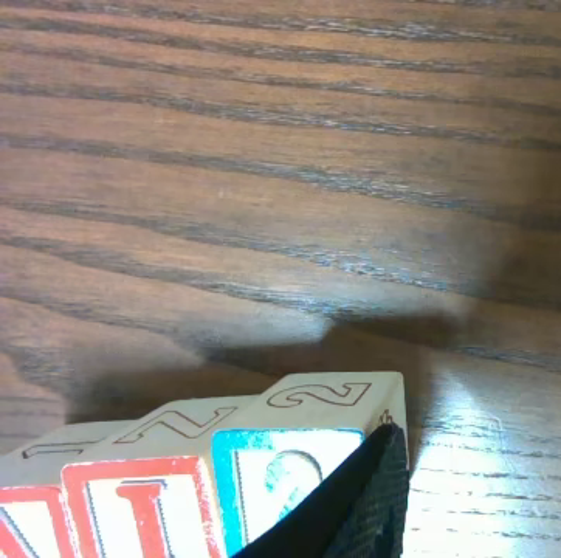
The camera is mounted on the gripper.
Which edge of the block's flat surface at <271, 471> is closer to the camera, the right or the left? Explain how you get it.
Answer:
Normal (right, down, forward): x=-0.42, y=0.07, z=-0.91
Result: the right edge
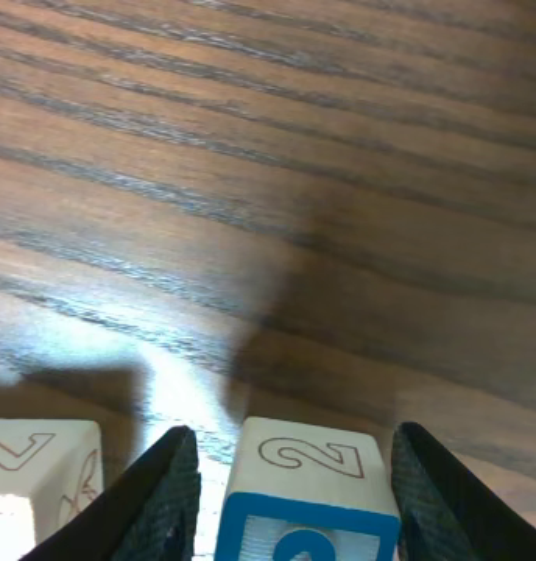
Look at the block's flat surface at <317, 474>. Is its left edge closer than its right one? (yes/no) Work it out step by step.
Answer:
Normal (right, down, forward): x=0.17, y=-0.97, z=-0.16
Result: yes
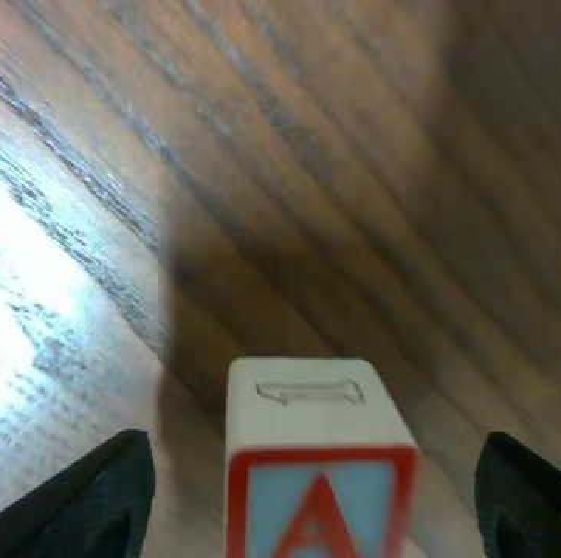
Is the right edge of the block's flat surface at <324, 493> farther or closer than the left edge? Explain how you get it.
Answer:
Normal (right, down, forward): x=0.09, y=0.23, z=-0.97
Result: farther
